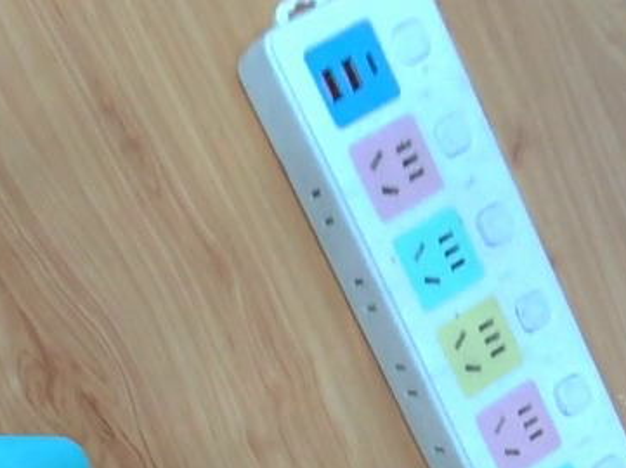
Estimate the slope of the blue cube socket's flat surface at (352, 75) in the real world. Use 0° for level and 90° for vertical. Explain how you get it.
Normal (right, down, forward): [0.48, -0.15, -0.86]
Up: [0.50, -0.16, -0.85]
Result: 2 deg.
